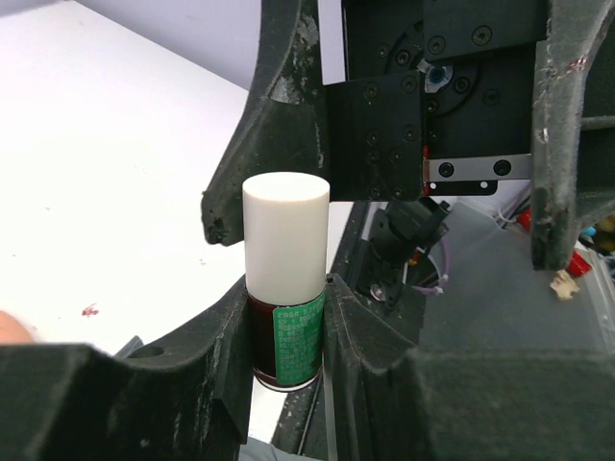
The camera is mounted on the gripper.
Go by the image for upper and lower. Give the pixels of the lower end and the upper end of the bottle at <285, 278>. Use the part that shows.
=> <288, 391> and <283, 172>
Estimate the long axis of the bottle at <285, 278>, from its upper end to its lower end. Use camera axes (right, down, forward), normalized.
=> (-0.01, 0.91, 0.41)
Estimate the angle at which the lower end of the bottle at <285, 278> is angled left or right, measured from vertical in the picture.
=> Right by 1 deg.
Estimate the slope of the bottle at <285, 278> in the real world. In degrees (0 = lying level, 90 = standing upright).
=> 60 deg.
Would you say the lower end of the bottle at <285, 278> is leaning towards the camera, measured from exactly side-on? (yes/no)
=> No.
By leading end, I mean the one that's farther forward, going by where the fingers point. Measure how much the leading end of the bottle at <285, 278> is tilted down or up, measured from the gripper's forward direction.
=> Up by 65 deg.
